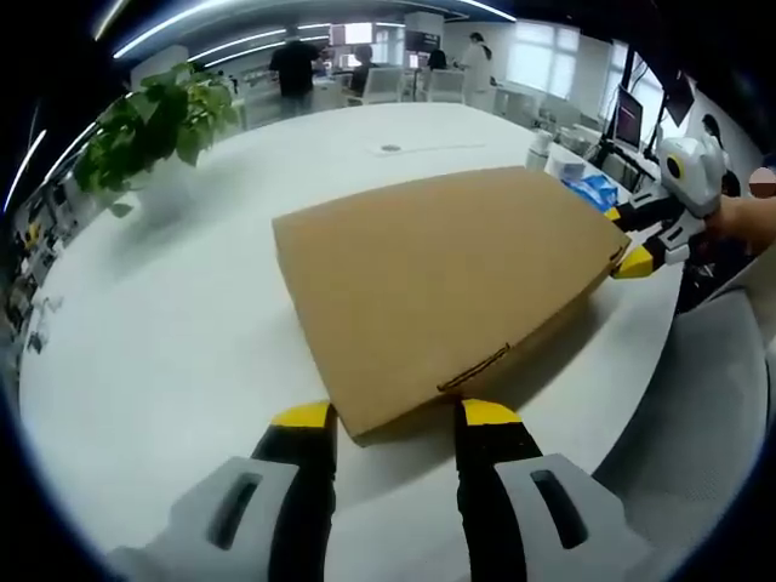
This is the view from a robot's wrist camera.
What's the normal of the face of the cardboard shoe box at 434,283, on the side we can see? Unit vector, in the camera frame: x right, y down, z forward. [0.01, -0.60, -0.80]
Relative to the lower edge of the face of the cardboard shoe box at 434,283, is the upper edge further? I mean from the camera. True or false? True.
